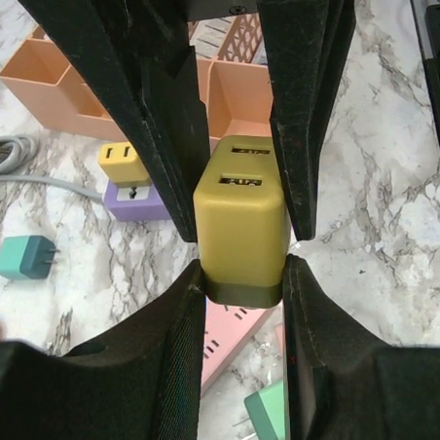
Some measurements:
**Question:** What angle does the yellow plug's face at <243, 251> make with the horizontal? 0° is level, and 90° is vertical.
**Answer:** 62 degrees

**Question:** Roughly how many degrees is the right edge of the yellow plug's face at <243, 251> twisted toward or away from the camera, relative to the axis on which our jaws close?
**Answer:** 7 degrees toward the camera

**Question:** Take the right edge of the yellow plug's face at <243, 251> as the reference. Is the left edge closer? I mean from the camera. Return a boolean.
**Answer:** false

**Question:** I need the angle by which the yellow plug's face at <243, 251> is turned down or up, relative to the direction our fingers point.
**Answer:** 16 degrees up

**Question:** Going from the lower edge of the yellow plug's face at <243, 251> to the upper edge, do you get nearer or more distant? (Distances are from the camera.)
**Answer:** nearer

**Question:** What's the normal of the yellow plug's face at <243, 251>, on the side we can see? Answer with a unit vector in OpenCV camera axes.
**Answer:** [-0.20, 0.57, -0.80]

